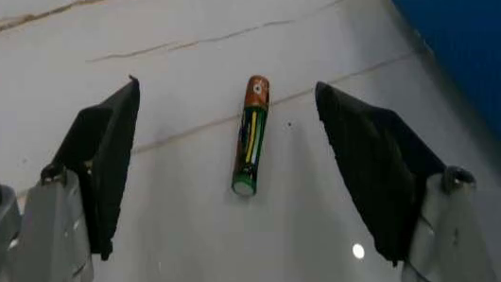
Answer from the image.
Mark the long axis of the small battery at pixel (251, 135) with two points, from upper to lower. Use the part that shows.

(261, 75) and (241, 195)

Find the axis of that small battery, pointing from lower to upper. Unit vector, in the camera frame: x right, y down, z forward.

x=0.19, y=-0.84, z=0.50

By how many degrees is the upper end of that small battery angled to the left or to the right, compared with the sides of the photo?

To the right by 9 degrees

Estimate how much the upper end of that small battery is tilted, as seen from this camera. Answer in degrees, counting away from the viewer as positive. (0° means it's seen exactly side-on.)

32

